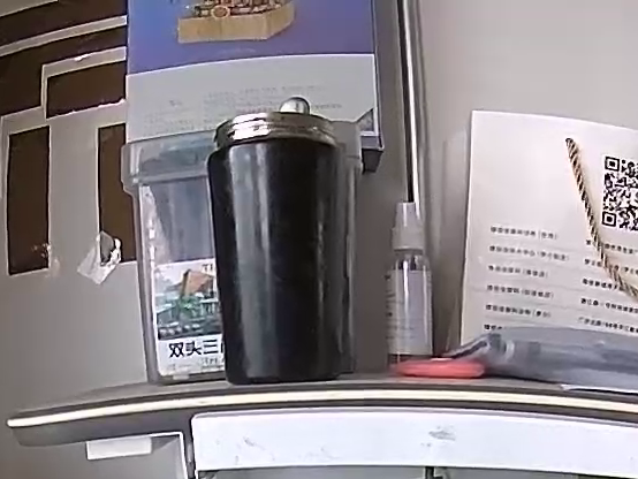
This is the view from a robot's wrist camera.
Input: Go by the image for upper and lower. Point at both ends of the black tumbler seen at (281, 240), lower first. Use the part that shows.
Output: (292, 382) and (270, 101)
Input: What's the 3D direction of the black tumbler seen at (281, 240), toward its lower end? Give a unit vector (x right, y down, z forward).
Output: x=0.07, y=0.99, z=-0.09
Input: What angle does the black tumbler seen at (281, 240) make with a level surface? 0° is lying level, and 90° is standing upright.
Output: 86 degrees
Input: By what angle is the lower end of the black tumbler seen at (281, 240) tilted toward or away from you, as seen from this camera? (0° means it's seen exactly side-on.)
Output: toward me by 6 degrees
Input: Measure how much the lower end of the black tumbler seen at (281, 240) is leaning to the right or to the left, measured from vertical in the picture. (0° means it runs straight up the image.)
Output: to the right by 5 degrees
